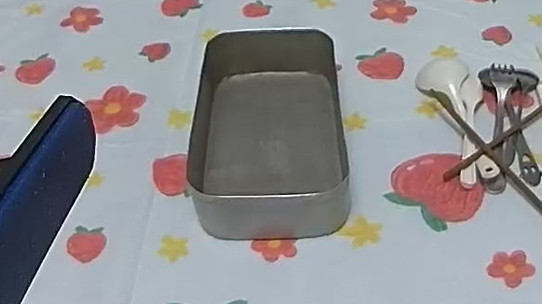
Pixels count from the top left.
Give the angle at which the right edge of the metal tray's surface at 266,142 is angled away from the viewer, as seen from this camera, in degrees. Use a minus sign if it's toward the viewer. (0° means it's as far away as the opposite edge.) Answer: -6
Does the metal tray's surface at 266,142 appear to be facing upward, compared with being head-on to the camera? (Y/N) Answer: Y
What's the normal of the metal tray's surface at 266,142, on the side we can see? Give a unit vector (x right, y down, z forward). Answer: [-0.07, -0.67, -0.74]
